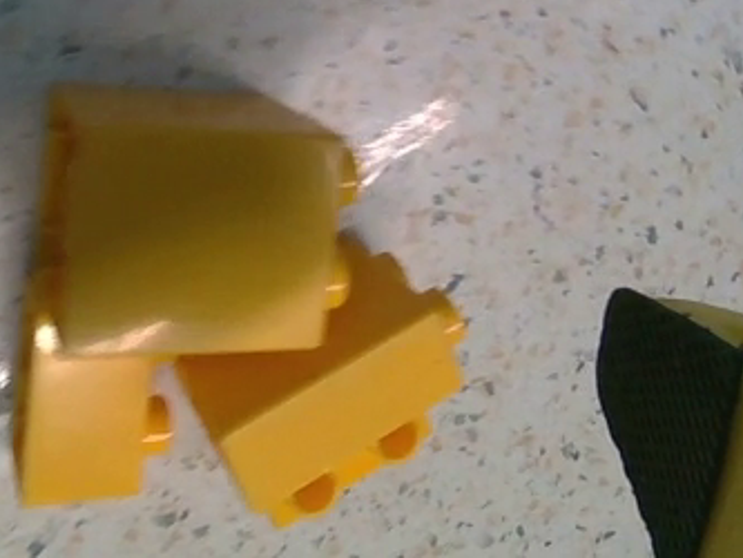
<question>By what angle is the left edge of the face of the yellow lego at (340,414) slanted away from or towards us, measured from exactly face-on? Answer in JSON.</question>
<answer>{"direction": "towards", "degrees": 30}</answer>
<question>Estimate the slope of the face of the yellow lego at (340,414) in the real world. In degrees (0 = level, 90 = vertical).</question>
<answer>1°.</answer>
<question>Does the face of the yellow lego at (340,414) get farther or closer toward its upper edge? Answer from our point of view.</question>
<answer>Closer.</answer>
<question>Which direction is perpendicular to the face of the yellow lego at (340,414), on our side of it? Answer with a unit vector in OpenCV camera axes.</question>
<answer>[0.48, 0.36, -0.80]</answer>
